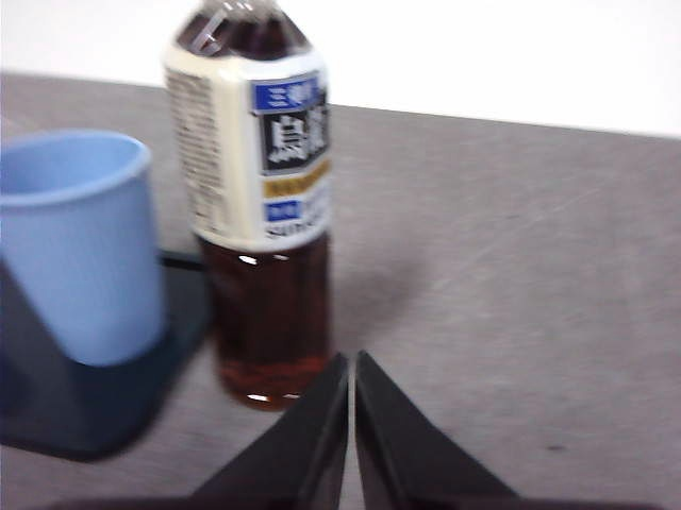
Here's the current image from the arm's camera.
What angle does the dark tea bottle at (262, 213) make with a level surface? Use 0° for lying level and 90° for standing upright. 88 deg
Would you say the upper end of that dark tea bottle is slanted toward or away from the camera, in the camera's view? toward
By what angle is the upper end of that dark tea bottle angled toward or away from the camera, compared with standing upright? away by 1 deg
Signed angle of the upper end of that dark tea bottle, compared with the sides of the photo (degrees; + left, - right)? 6
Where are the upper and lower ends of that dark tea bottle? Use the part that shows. (238, 0) and (282, 409)
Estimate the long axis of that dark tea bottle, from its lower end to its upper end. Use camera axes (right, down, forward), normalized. [-0.01, -0.83, -0.55]
